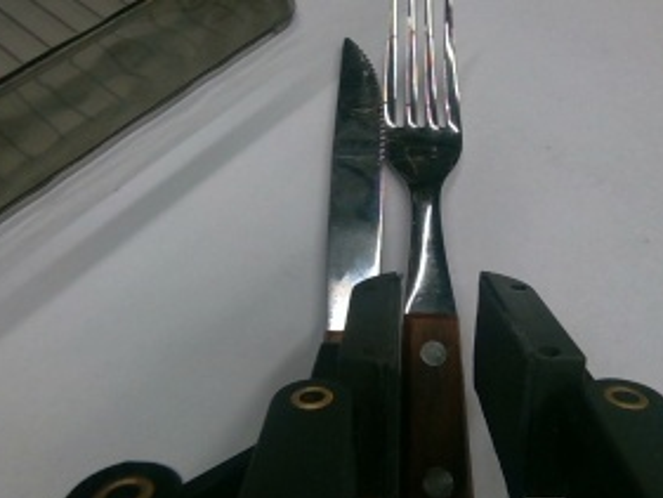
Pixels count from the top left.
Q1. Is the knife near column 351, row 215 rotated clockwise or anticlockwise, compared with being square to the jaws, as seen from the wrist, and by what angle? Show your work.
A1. Ends: upper column 367, row 40; lower column 336, row 377
Axis, lower to upper (right, down, forward): [0.10, -0.87, 0.49]
Fingers: [0.11, -0.24, 0.96]
Result: Clockwise by 3 degrees

